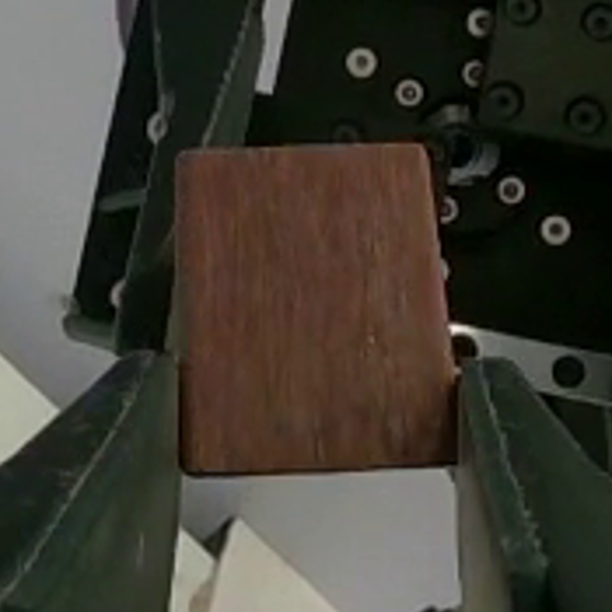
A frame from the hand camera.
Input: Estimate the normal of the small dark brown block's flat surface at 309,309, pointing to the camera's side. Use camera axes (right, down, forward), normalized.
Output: (-0.01, -0.26, -0.96)
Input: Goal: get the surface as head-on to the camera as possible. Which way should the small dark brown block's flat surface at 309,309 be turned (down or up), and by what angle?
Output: Turn it 15° down
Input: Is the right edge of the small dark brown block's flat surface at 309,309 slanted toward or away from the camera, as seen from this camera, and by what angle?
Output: 0°
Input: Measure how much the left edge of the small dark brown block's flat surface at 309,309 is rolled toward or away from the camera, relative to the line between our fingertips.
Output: 1° toward the camera
